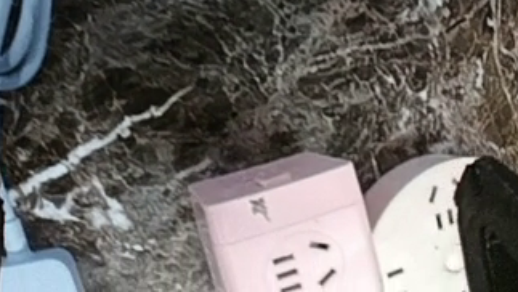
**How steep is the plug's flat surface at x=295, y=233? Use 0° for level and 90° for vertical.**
0°.

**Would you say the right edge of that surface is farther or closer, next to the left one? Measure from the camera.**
Farther.

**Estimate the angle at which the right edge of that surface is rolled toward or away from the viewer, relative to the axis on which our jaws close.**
11° away from the viewer.

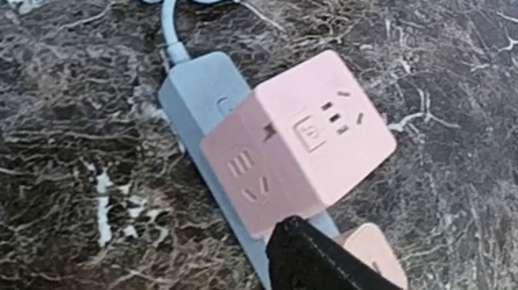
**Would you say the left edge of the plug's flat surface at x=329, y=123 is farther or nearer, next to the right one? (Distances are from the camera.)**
Nearer.

